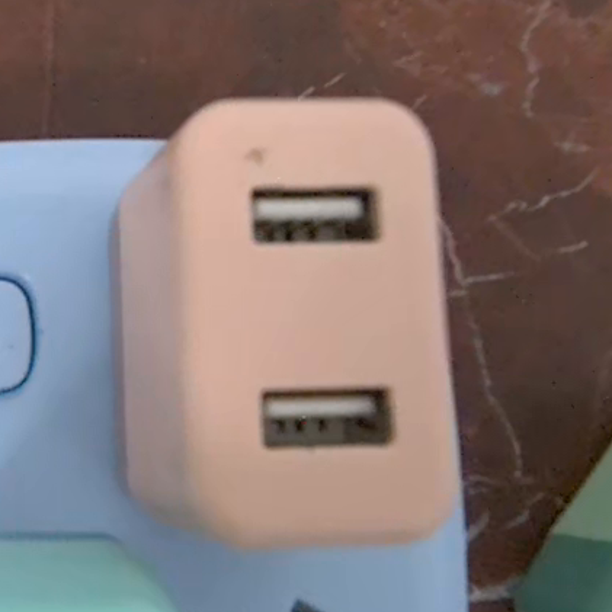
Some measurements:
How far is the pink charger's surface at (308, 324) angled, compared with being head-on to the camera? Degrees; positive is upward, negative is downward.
5

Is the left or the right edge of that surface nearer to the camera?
Left

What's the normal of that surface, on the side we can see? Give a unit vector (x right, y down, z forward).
[0.32, -0.09, -0.94]

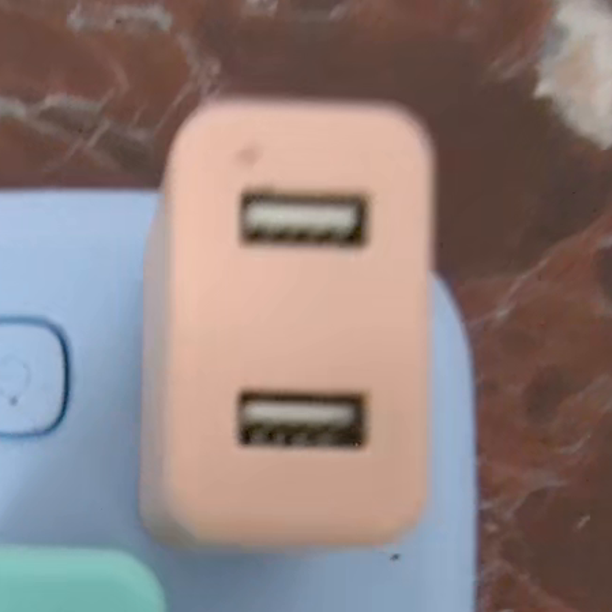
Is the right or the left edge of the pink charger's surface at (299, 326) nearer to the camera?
Left

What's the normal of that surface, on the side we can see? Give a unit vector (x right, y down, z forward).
[0.19, -0.22, -0.96]

